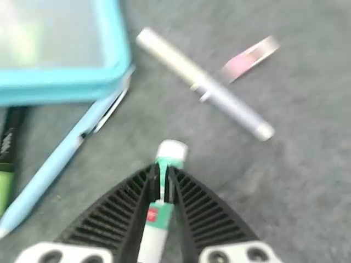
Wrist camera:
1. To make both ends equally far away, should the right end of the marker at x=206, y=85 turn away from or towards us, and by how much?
Turn it away from us by 1 degree
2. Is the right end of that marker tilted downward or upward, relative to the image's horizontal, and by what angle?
Downward by 39 degrees
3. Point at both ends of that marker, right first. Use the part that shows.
x=270, y=137 and x=140, y=32
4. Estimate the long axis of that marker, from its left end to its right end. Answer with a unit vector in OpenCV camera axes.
(0.78, 0.62, 0.00)
